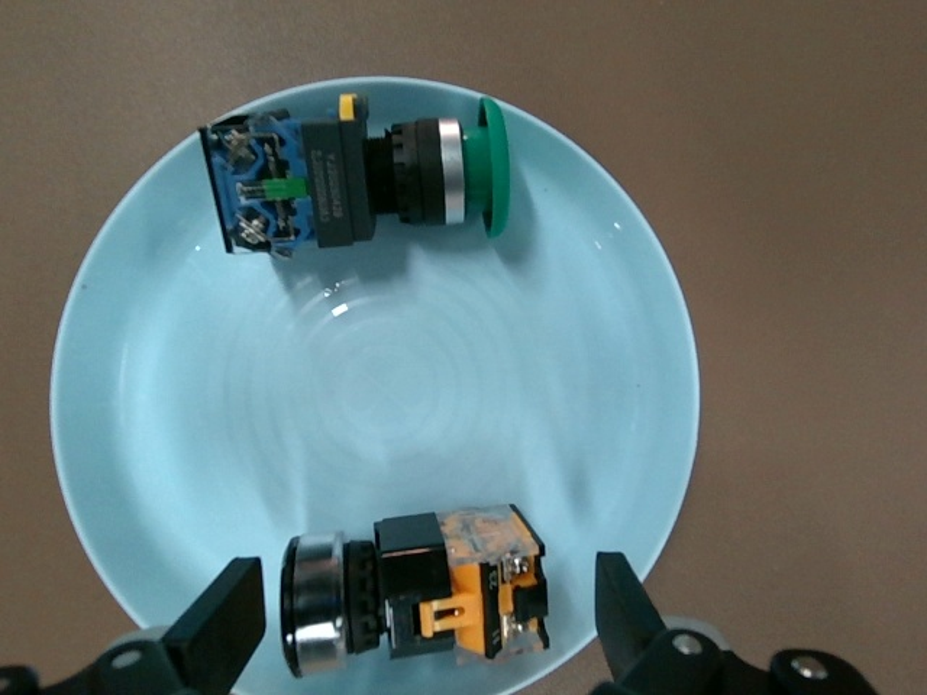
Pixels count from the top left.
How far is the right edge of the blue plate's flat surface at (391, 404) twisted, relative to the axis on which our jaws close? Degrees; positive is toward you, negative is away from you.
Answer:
-1
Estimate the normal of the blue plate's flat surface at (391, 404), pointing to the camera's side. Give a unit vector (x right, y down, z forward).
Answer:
x=0.01, y=-0.04, z=-1.00
